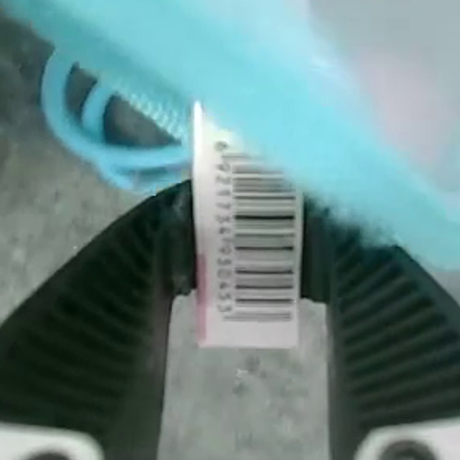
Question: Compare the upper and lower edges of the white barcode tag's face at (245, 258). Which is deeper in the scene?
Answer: lower

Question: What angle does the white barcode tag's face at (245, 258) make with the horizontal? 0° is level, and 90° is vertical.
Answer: 4 degrees

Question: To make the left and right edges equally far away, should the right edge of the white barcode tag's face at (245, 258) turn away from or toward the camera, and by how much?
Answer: turn it 3 degrees away from the camera

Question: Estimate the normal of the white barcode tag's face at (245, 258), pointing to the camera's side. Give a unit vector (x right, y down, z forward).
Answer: x=-0.06, y=0.40, z=-0.92

